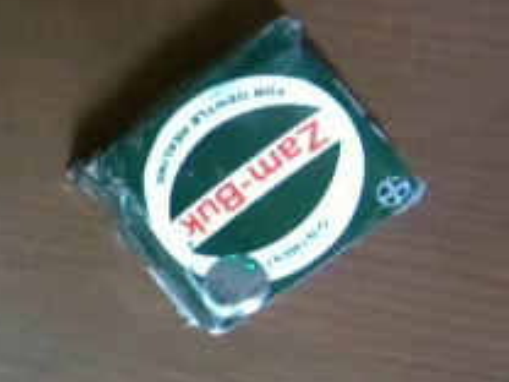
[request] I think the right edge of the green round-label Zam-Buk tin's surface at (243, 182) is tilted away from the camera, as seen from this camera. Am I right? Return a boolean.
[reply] True
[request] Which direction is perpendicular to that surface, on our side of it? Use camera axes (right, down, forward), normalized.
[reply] [0.41, 0.00, -0.91]
